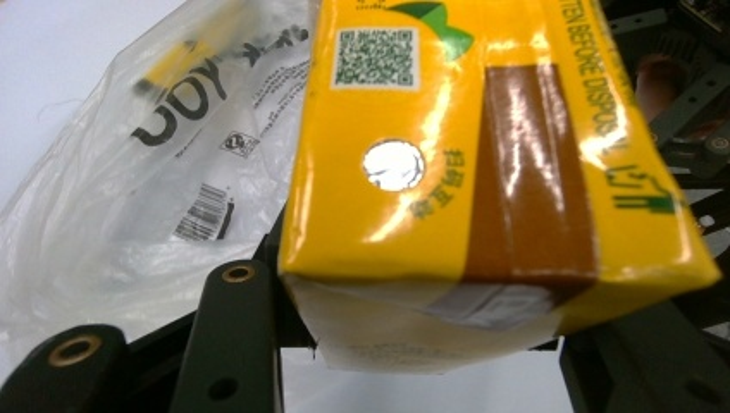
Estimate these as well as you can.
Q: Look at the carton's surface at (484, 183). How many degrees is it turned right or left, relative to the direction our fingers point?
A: 1° left.
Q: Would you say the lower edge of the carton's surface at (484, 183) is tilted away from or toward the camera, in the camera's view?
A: Toward.
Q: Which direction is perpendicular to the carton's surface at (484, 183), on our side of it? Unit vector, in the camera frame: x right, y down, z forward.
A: (-0.02, -0.37, -0.93)
